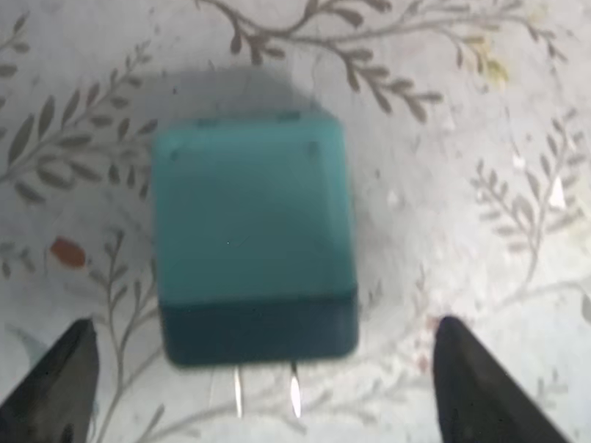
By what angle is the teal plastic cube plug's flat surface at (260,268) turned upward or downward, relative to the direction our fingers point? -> up by 24 deg
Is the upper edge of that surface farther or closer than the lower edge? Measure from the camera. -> closer
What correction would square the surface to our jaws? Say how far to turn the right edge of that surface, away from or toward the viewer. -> turn it away from the viewer by 4 deg
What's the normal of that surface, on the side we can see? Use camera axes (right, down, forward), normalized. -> (0.01, 0.33, -0.94)
